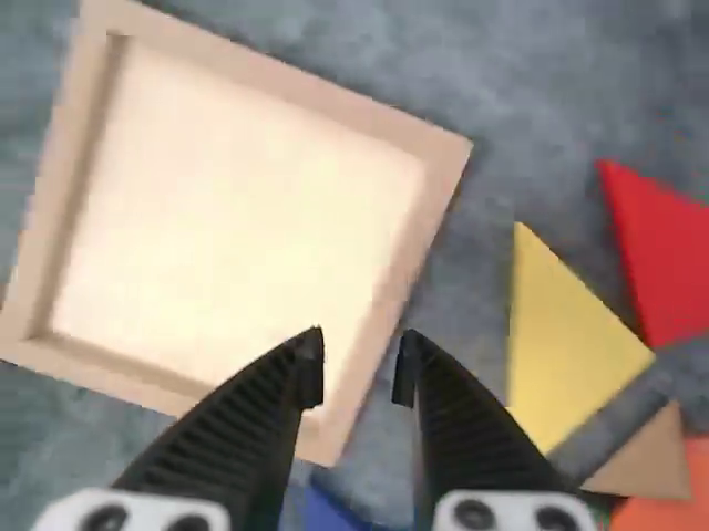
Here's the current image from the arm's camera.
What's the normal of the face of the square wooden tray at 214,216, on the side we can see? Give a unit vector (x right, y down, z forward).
x=-0.01, y=0.19, z=-0.98
